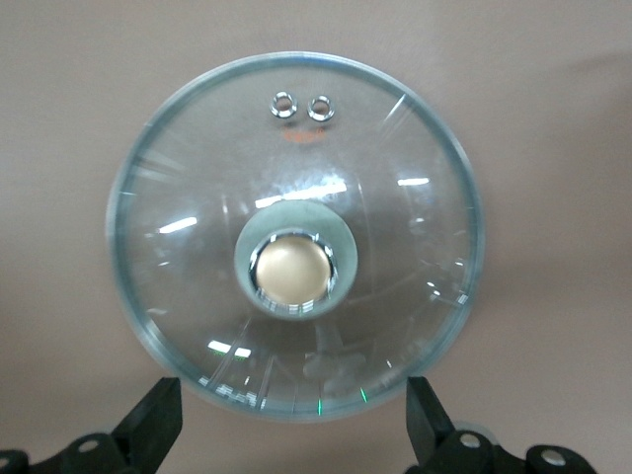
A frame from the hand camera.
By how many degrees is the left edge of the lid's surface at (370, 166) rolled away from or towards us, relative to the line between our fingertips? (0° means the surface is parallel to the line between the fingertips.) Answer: 2° towards
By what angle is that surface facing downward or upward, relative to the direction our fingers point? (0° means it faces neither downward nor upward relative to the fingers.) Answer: 6° down
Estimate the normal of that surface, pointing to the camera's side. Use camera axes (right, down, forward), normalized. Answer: (0.02, 0.17, -0.98)
